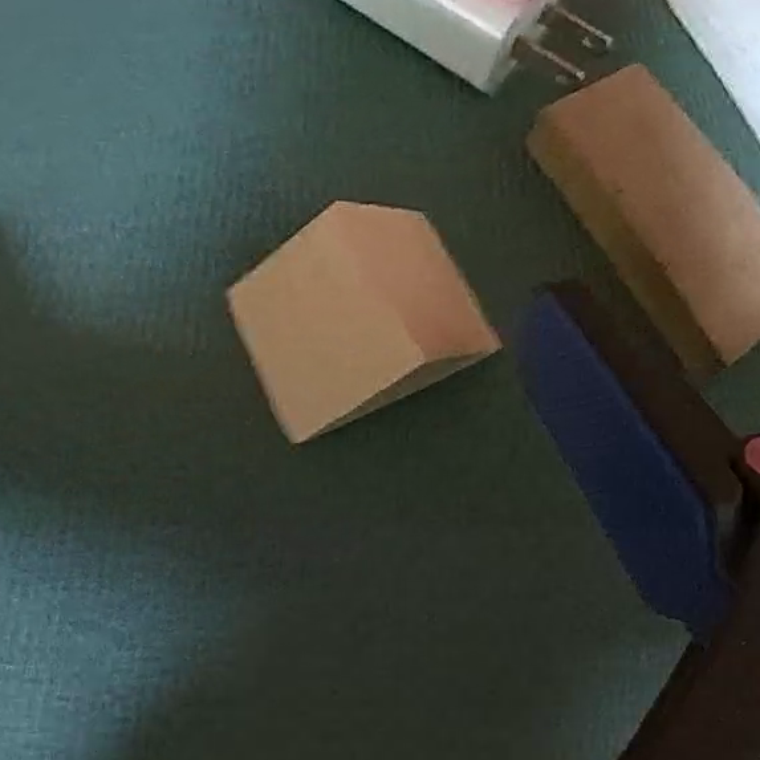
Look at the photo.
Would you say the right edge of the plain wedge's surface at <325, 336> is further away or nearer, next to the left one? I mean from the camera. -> Nearer.
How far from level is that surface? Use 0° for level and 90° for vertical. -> 45 degrees.
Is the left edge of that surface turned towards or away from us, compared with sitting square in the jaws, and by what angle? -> 46 degrees away from us.
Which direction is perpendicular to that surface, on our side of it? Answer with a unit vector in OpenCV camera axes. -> [-0.54, 0.06, -0.84]
